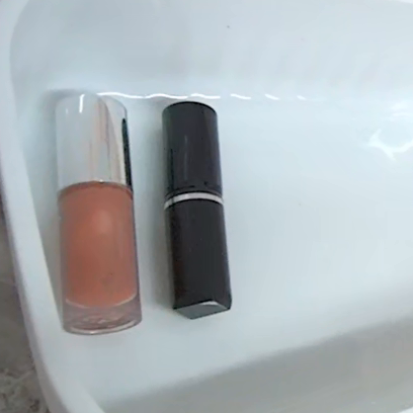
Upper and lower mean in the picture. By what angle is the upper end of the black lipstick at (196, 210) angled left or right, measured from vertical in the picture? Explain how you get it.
Ends: upper (189, 102); lower (202, 316)
Result: left by 3°

